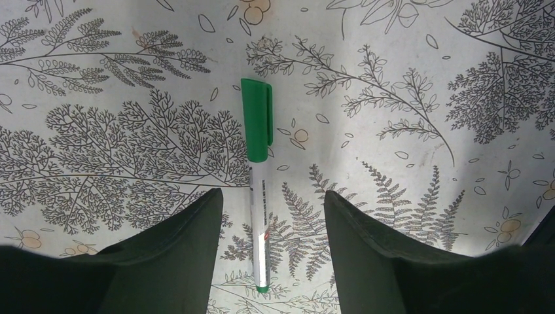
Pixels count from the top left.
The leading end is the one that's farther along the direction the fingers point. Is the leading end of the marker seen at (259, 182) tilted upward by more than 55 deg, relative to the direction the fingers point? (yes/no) Yes.
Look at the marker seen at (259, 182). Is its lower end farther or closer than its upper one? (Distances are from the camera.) Farther.
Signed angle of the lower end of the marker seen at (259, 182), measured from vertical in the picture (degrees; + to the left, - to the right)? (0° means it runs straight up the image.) -1
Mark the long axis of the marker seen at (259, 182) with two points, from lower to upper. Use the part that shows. (261, 292) and (257, 78)
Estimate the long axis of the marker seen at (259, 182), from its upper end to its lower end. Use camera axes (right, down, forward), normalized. (-0.01, 0.89, 0.45)
